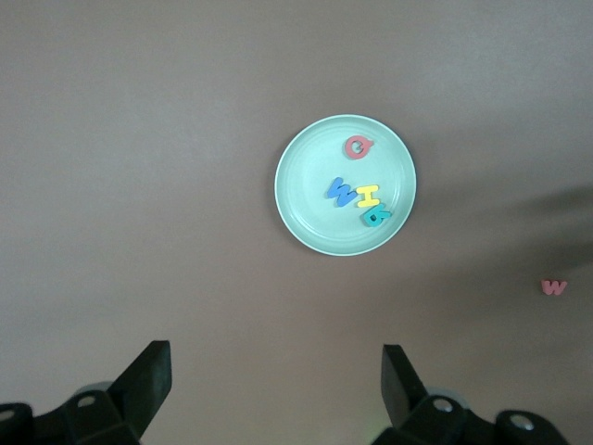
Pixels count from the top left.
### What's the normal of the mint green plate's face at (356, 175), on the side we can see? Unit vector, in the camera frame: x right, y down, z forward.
[0.00, 0.22, -0.98]

